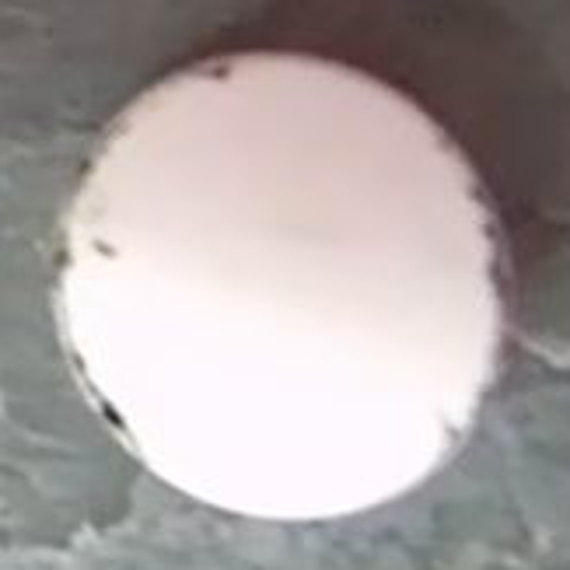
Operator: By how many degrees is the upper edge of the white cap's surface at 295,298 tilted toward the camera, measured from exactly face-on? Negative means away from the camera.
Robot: 4
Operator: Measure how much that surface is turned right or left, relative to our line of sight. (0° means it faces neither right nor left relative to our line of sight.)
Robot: 0°.
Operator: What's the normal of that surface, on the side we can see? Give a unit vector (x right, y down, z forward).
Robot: (0.00, 0.07, -1.00)
